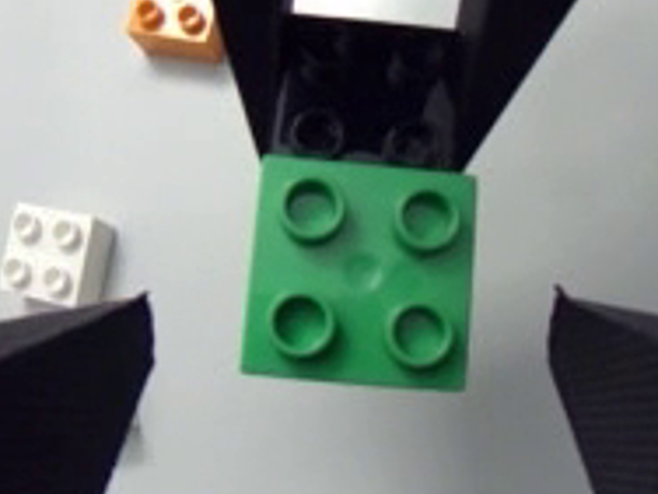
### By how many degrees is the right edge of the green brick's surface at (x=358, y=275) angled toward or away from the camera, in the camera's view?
away by 4 degrees

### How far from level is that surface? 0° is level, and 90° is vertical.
11 degrees

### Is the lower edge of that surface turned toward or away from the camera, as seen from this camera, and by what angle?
toward by 3 degrees

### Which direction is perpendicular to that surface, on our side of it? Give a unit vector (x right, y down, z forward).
x=0.03, y=-0.09, z=-1.00

